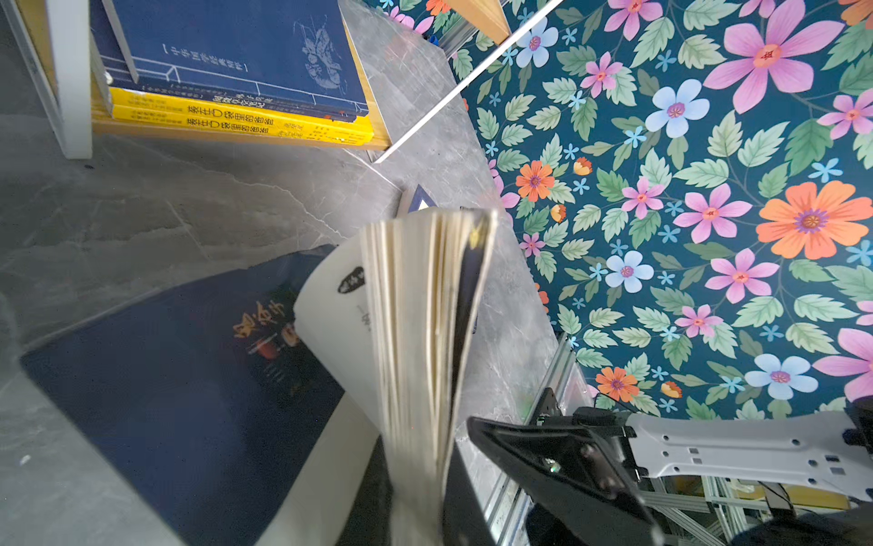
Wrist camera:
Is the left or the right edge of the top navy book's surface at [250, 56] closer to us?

the left edge

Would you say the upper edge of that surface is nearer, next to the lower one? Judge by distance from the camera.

no

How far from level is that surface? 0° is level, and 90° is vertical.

11°

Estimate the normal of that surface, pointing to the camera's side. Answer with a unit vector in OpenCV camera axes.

(0.83, -0.13, -0.55)

